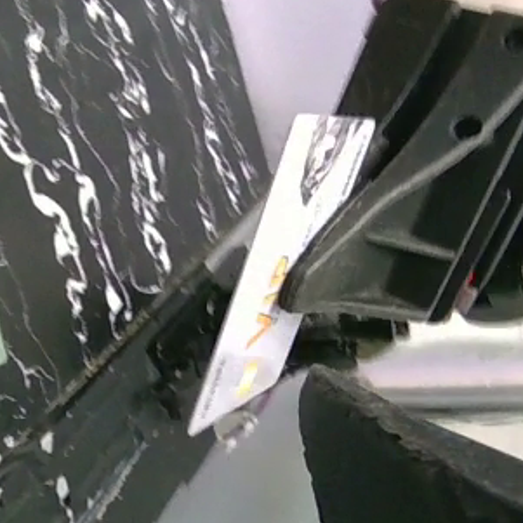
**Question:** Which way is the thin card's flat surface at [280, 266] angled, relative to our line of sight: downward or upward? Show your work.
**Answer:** Normal (right, down, forward): x=0.83, y=0.40, z=-0.39
Result: Down

